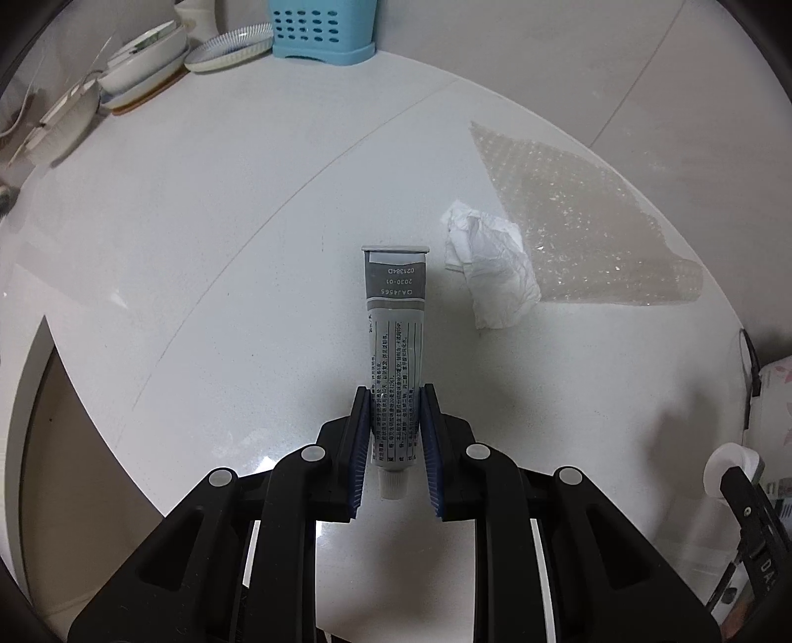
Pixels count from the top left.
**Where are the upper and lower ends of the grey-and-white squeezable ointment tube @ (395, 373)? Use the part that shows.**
(399, 246) and (392, 499)

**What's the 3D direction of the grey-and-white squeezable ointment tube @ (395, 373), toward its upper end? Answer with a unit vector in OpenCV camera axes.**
x=0.02, y=-0.99, z=0.16

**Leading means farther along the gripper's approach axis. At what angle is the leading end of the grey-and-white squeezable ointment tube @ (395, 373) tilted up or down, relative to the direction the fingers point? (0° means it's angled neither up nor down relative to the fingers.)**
up by 66 deg

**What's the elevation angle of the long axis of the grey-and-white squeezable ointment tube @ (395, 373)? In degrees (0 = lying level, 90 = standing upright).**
9 deg

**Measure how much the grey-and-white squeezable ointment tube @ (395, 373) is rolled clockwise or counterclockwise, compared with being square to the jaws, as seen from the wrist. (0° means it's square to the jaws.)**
clockwise by 1 deg

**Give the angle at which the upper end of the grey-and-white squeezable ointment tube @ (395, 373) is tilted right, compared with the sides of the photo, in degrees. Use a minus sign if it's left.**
1

